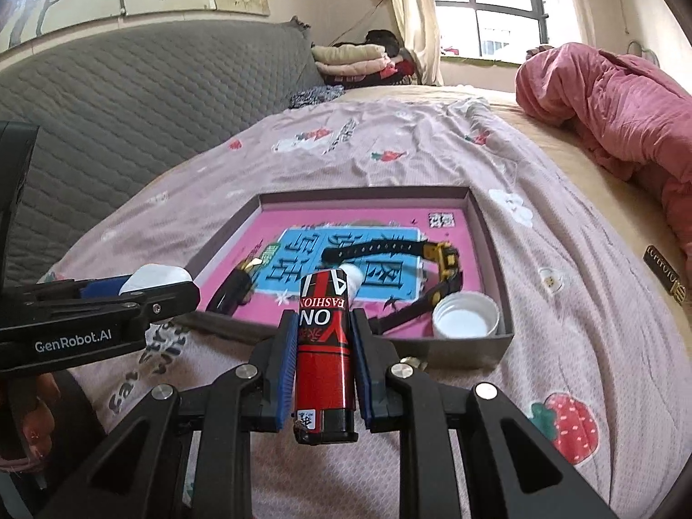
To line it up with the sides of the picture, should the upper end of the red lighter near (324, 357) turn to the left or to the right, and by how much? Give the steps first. Ends: upper (323, 268); lower (324, 445)
Result: 0 deg.
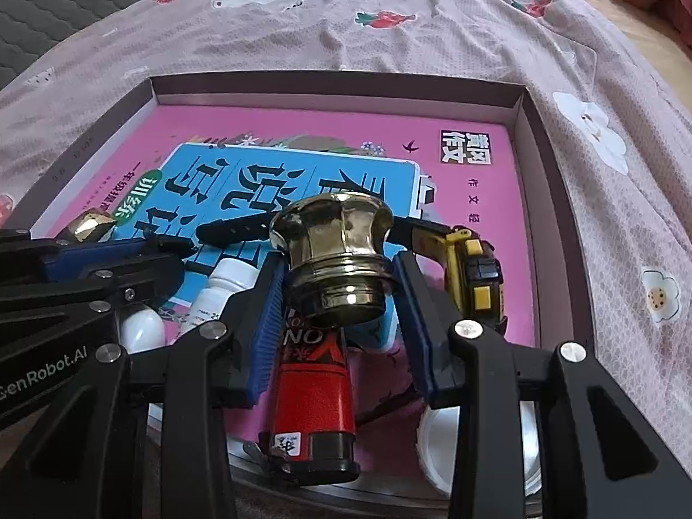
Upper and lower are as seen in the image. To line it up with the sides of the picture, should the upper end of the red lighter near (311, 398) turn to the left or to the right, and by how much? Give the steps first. Ends: upper (313, 309); lower (309, 485)
Result: Turn it 1 deg left.
